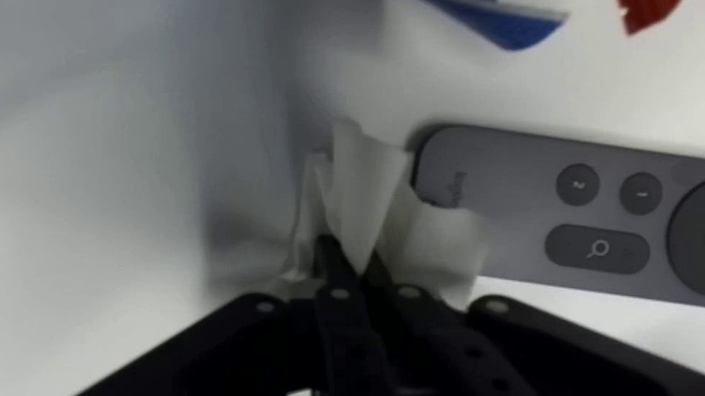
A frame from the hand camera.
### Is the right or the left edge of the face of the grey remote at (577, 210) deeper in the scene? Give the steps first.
Normal (right, down, forward): (0.19, 0.06, -0.98)
Result: Right

